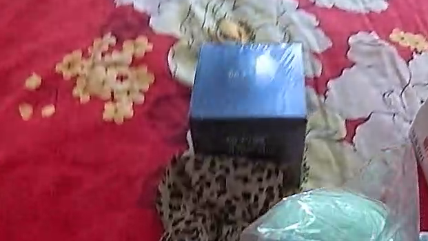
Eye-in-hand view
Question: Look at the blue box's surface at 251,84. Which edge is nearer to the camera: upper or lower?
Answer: Lower.

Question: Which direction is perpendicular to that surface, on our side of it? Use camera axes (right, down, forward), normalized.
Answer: (-0.09, -0.66, -0.75)

